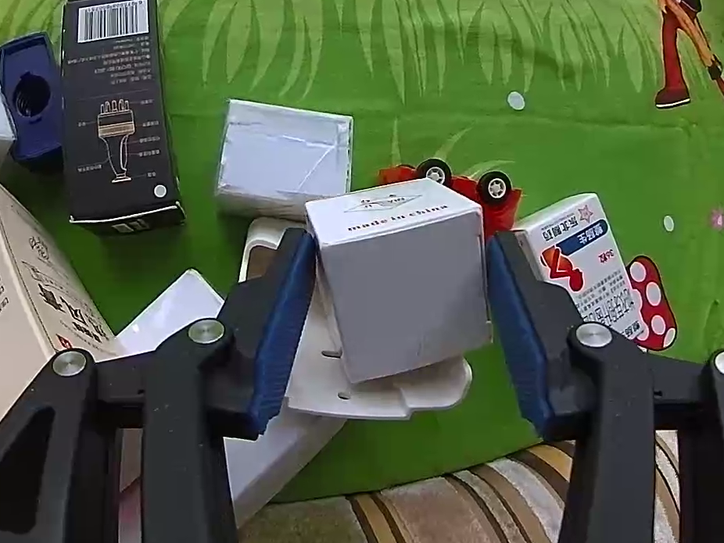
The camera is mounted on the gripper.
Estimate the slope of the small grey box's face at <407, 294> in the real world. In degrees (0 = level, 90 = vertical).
25 deg

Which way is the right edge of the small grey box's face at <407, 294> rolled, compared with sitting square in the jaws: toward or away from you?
Away from me

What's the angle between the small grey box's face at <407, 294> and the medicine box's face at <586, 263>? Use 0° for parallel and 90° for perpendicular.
23 deg

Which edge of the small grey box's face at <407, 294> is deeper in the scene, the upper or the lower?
The lower edge

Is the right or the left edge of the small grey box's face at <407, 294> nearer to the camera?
The left edge

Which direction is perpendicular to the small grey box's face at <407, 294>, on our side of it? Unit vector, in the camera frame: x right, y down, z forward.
(0.12, 0.36, -0.93)

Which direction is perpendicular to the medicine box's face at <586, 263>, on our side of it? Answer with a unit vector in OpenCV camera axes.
(0.20, -0.03, -0.98)

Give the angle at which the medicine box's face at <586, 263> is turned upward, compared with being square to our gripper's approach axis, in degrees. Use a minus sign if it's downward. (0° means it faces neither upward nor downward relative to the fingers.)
36

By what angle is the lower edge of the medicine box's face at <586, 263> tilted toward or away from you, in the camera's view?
Toward me by 5 deg

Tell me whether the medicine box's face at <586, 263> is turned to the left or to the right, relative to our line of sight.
To the right

